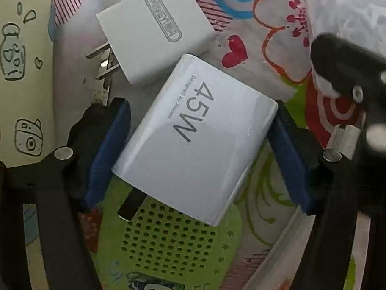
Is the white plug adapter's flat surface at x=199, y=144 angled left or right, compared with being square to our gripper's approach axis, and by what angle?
7° right.
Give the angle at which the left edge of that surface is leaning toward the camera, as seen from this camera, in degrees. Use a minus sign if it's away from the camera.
7
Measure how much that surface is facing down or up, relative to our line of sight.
3° up.
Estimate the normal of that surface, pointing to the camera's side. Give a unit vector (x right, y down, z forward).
[0.10, -0.05, -0.99]
